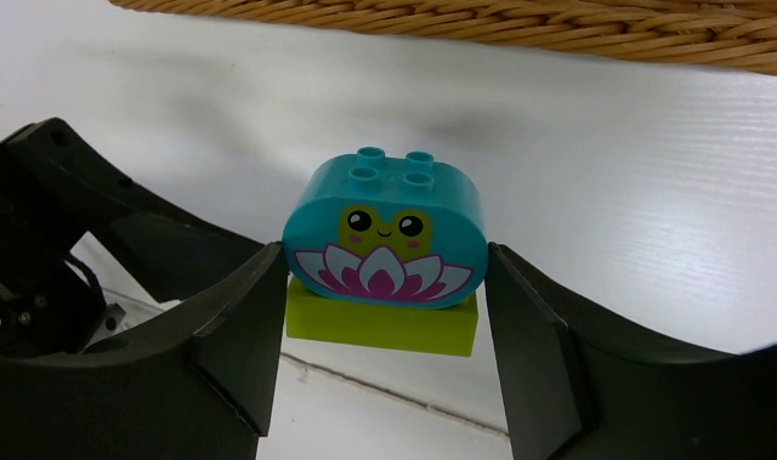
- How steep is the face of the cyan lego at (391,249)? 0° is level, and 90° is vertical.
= 24°
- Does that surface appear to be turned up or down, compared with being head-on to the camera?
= down
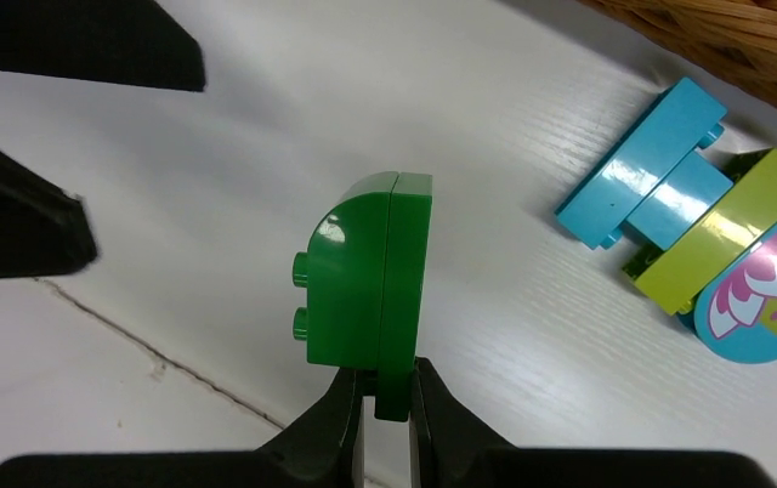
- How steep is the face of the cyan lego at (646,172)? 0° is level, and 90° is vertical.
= 1°
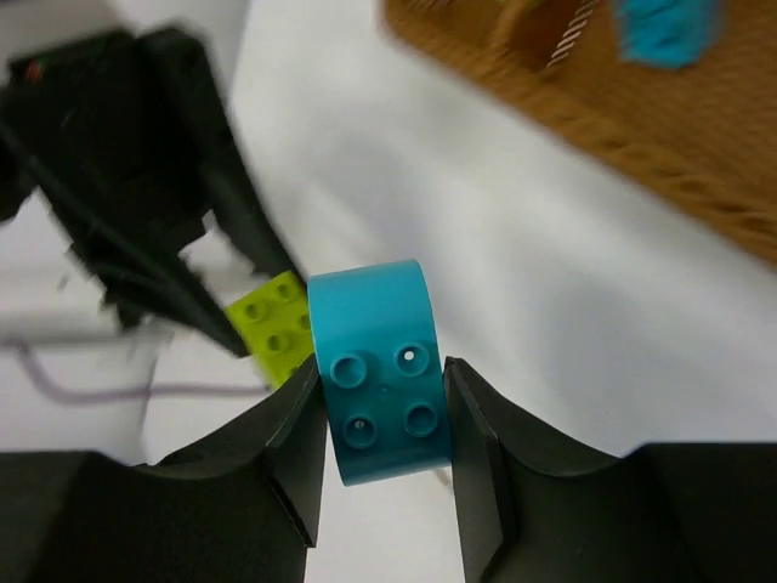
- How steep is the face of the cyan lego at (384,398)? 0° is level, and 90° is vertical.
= 53°
